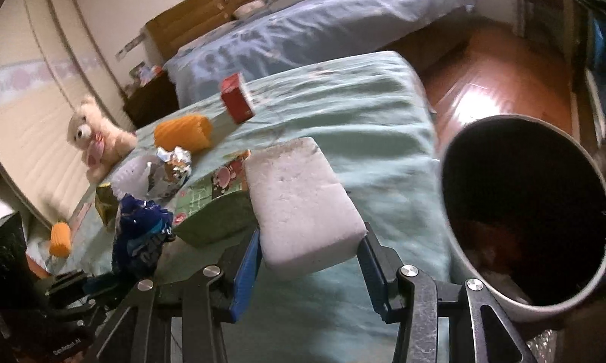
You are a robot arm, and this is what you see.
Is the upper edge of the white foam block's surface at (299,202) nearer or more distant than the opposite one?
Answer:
more distant
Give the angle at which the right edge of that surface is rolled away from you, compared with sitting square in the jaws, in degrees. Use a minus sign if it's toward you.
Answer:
-10
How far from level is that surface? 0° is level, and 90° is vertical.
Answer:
10°
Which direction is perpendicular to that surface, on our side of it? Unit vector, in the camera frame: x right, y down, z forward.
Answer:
[-0.19, -0.65, -0.74]
